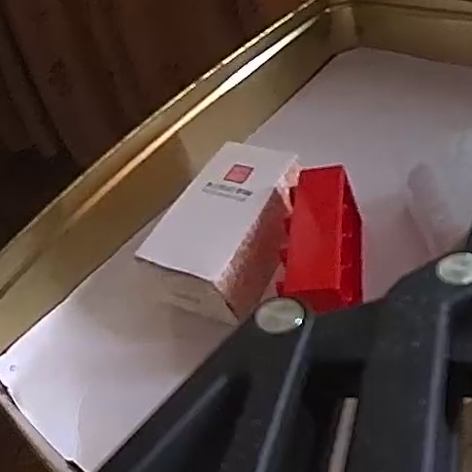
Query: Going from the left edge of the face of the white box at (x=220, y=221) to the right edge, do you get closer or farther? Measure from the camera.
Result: closer
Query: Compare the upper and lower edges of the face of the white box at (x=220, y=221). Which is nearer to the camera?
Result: lower
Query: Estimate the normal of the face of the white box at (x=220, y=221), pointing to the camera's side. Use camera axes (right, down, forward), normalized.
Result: [-0.30, -0.69, -0.66]
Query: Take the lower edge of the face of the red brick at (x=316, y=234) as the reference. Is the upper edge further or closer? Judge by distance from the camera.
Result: further
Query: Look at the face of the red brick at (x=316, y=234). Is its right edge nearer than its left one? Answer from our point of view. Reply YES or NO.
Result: YES
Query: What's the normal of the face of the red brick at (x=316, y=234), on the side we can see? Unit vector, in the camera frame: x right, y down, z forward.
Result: [-0.38, -0.68, -0.63]
